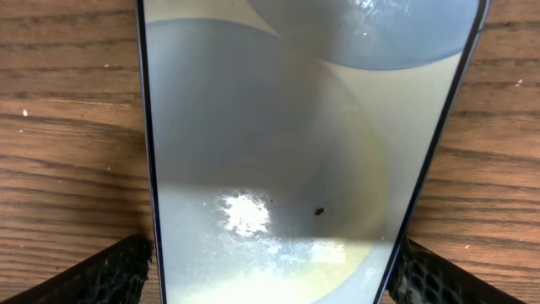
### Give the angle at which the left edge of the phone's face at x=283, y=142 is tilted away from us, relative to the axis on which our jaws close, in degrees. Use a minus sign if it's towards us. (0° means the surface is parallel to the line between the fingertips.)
0

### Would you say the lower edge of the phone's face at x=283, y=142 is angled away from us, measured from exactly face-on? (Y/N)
Y

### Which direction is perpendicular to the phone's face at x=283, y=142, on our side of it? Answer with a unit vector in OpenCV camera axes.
x=-0.01, y=0.39, z=-0.92

